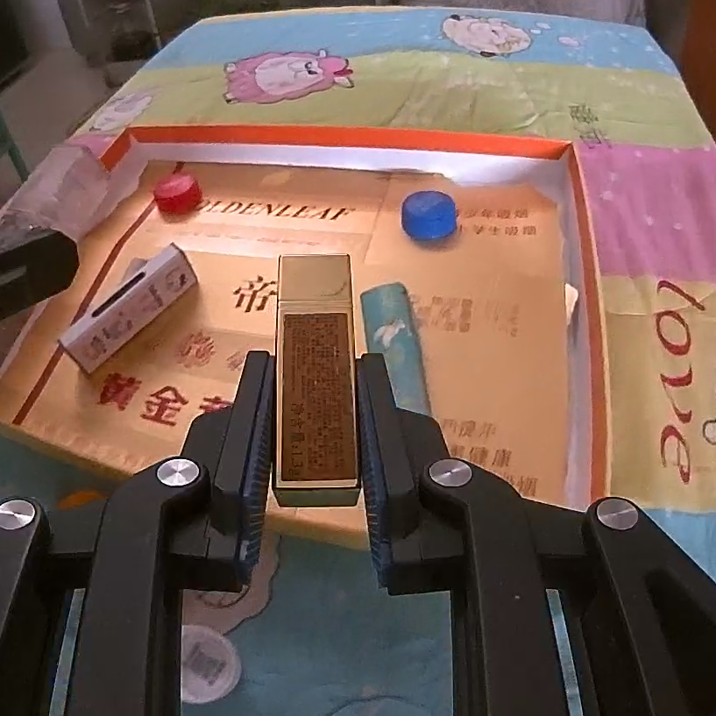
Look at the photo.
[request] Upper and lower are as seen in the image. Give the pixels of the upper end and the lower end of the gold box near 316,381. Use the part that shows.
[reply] 316,254 and 317,507
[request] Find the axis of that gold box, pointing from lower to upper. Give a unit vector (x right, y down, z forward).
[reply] [-0.05, -0.84, 0.54]
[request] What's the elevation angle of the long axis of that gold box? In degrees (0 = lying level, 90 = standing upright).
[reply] 2 deg
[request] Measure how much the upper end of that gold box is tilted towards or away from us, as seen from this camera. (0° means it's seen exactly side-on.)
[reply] away by 32 deg
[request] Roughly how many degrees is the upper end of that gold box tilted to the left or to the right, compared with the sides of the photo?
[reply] 0 deg
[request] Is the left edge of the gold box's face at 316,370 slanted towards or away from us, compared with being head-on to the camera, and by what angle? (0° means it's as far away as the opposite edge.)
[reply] away by 4 deg
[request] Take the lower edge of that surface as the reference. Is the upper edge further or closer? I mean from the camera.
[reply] further
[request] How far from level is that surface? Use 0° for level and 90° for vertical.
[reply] 4 deg
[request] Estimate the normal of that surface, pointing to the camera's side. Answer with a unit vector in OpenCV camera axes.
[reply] [0.00, -0.53, -0.85]
